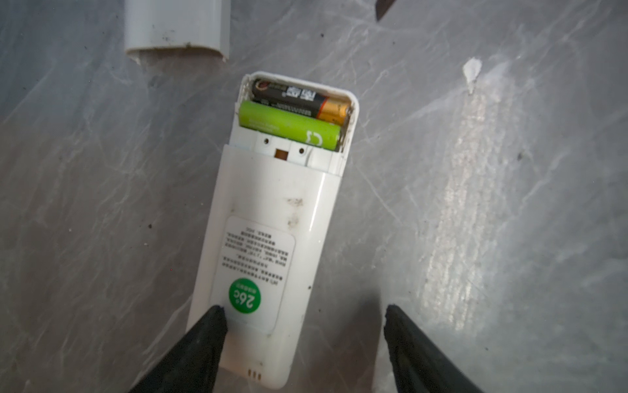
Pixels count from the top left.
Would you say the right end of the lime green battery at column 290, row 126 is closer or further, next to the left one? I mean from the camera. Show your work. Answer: Ends: right column 339, row 139; left column 239, row 111
Axis, left to right (right, down, forward): x=0.95, y=0.29, z=-0.10
Result: Closer.
